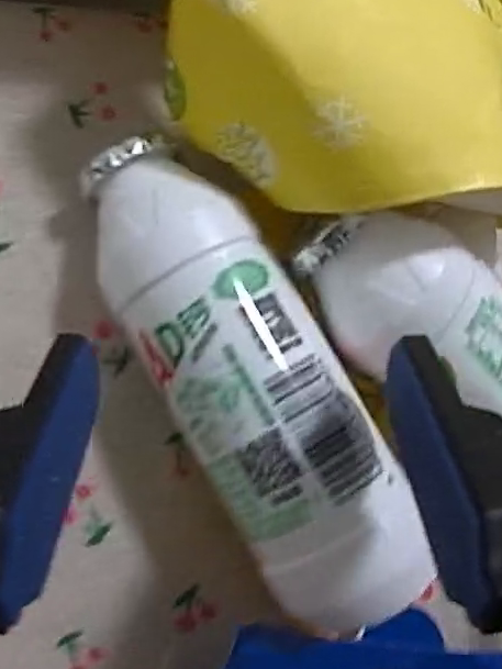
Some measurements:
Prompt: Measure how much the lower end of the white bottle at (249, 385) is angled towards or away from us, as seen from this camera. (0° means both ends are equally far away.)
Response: towards by 5 degrees

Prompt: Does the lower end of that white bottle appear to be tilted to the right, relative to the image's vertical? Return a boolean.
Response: true

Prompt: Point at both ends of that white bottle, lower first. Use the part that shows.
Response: (390, 616) and (116, 146)

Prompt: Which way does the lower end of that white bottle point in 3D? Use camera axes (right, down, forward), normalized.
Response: [0.50, 0.86, -0.13]

